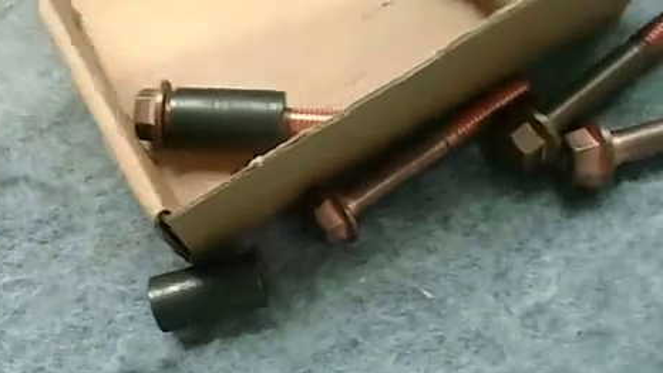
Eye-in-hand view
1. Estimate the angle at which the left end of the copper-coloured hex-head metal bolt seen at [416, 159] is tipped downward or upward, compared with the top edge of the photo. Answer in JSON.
{"direction": "down", "degrees": 35}
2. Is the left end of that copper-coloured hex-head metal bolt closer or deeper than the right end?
Closer.
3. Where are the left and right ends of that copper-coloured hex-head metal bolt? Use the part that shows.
[320, 228] and [526, 81]
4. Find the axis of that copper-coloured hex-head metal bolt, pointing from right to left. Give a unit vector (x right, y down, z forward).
(-0.78, 0.54, -0.31)
